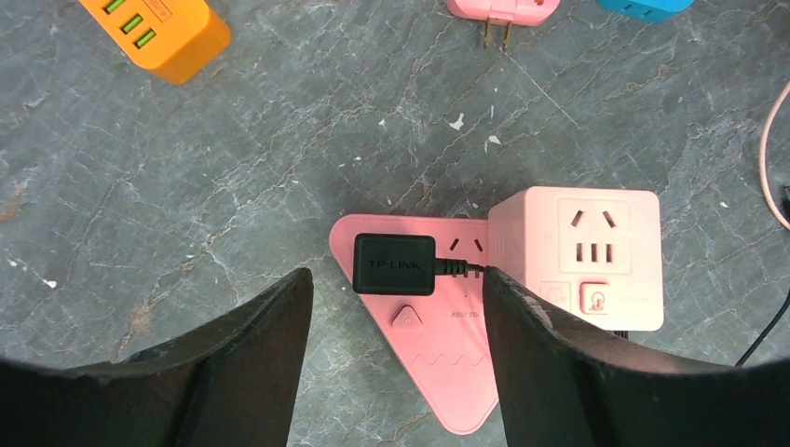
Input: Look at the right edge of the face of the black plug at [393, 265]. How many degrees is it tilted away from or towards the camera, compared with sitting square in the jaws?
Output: 4 degrees away
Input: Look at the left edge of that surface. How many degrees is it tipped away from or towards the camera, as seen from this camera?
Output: 3 degrees towards
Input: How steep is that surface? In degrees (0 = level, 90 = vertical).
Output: 10 degrees
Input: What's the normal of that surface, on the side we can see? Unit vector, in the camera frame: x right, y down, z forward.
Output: x=0.06, y=-0.09, z=-0.99
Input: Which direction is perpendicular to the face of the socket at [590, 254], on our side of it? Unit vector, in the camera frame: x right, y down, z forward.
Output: x=0.02, y=-0.12, z=-0.99
